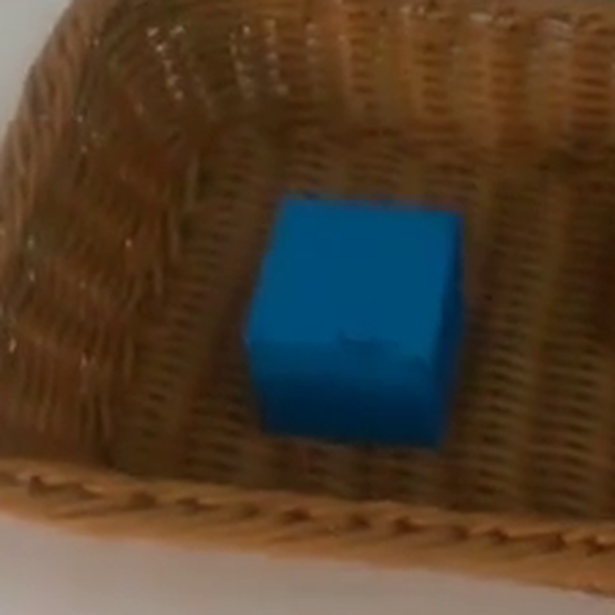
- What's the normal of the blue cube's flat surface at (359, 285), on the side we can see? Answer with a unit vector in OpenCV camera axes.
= [-0.11, -0.55, -0.83]
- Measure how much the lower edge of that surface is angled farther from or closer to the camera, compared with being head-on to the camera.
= 34 deg closer
